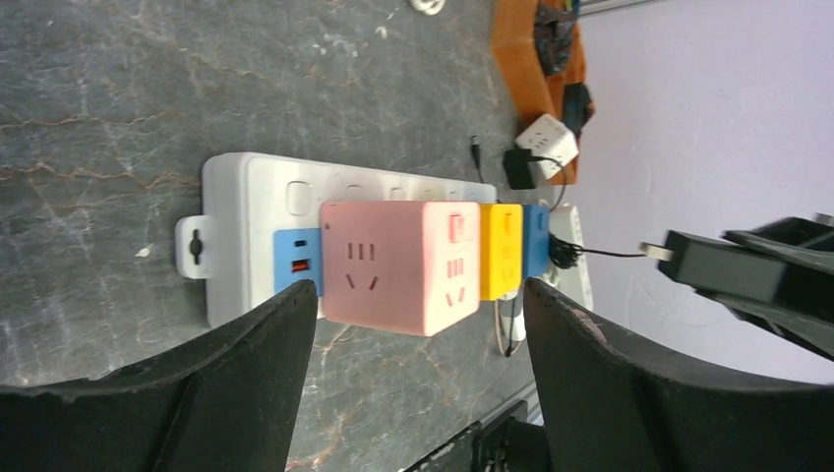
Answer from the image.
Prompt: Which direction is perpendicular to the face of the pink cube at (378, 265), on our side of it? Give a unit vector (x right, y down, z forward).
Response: (-0.50, 0.07, -0.86)

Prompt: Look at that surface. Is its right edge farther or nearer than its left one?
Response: nearer

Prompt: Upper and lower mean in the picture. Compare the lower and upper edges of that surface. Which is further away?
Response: lower

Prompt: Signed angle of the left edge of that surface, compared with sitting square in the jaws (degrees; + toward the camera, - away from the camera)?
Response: -29

